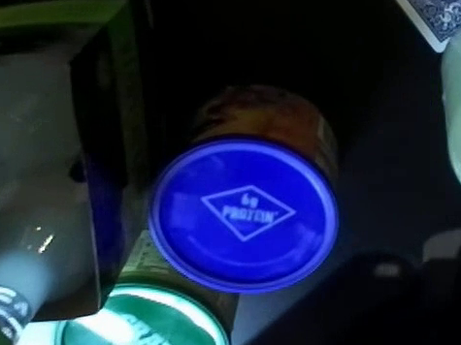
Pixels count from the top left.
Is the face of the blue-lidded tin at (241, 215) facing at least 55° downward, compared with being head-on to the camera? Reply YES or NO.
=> NO
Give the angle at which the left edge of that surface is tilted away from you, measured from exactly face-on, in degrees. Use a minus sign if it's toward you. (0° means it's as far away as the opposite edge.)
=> 8
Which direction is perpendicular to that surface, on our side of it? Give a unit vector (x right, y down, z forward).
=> [-0.14, 0.51, -0.85]
